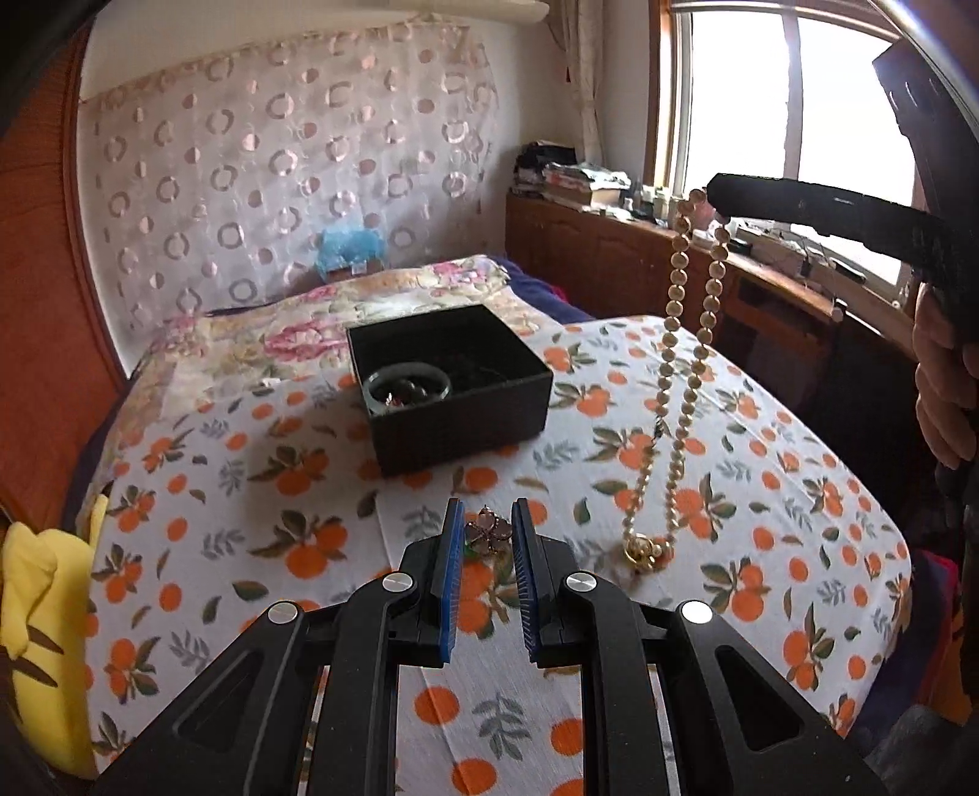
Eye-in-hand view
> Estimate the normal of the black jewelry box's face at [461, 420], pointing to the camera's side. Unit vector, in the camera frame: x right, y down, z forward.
(0.41, 0.57, -0.71)
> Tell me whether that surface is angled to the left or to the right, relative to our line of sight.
Right
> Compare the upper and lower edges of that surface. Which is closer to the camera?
Upper
